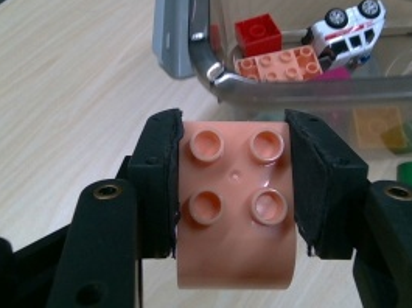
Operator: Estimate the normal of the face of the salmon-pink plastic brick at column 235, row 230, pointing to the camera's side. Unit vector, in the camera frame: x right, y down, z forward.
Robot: (0.01, -0.25, -0.97)
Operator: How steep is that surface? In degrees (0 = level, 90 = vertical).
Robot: 9 degrees
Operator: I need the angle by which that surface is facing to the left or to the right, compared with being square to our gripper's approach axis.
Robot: 0 degrees
